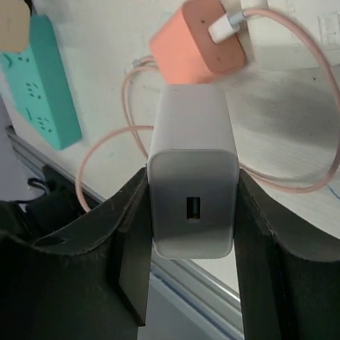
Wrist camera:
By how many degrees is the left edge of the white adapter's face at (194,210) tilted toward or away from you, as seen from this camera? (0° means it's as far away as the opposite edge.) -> 0 degrees.
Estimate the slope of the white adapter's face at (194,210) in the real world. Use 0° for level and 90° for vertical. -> 46 degrees.
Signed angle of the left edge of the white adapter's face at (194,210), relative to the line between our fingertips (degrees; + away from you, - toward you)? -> 0
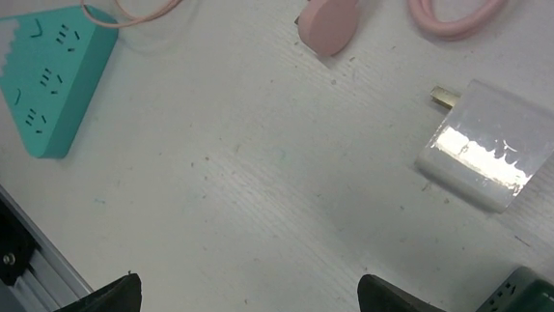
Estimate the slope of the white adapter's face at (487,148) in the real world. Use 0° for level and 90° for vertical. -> 0 degrees.
